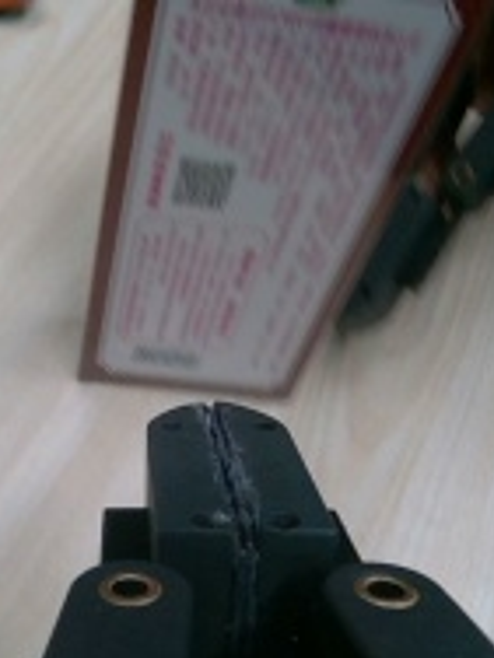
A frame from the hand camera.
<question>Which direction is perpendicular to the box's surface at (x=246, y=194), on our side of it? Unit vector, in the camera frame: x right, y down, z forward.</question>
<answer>[0.11, 0.73, -0.67]</answer>
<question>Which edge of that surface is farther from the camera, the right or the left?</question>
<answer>the right edge</answer>
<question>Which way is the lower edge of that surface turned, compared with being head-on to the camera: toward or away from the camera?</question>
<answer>away from the camera</answer>
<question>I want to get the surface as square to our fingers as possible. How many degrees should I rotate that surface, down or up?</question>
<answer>turn it up by 36 degrees</answer>
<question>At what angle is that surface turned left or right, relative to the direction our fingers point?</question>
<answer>right by 2 degrees</answer>
